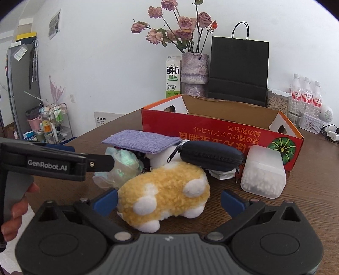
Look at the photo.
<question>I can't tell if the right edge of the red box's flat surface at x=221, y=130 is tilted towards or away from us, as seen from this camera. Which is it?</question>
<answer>Towards</answer>
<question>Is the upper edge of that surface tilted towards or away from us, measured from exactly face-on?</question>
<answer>Towards</answer>
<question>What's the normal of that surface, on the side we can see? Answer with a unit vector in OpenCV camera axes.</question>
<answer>x=-0.42, y=0.42, z=-0.80</answer>
